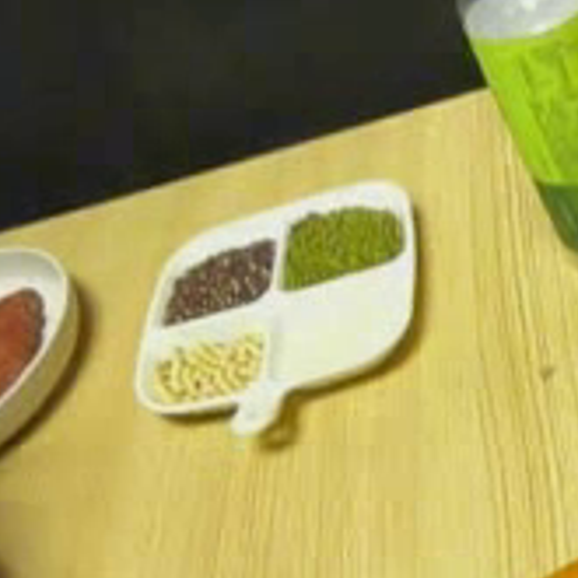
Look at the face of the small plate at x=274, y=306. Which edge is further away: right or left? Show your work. Normal (right, down, forward): x=-0.45, y=-0.67, z=-0.59
Result: left
